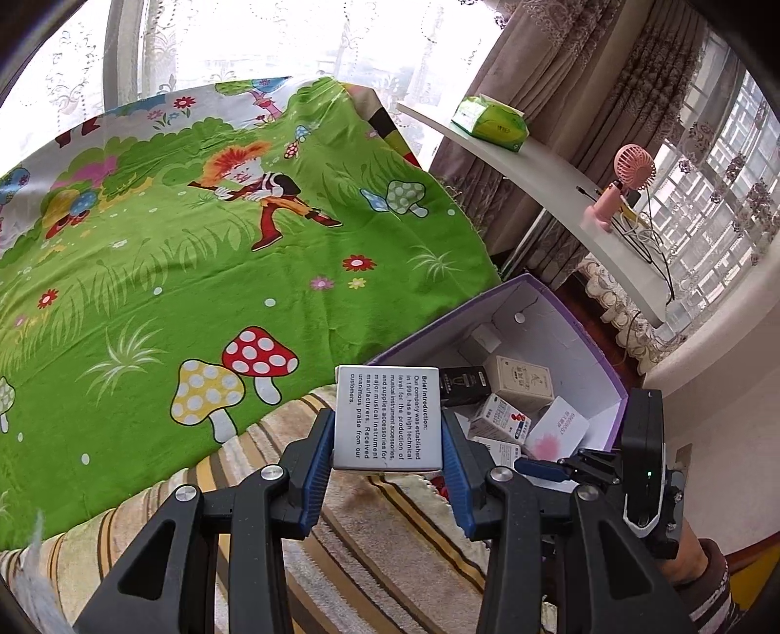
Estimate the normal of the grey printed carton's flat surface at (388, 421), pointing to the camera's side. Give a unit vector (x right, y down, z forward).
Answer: [0.11, -0.47, -0.88]
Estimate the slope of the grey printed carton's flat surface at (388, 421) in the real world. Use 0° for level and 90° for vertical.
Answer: 13 deg
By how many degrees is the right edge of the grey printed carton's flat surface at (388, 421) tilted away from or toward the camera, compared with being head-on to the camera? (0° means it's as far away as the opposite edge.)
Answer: away by 6 deg
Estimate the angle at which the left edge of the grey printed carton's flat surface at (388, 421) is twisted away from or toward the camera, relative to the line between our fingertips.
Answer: toward by 4 deg
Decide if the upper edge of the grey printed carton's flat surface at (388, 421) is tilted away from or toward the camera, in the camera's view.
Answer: away
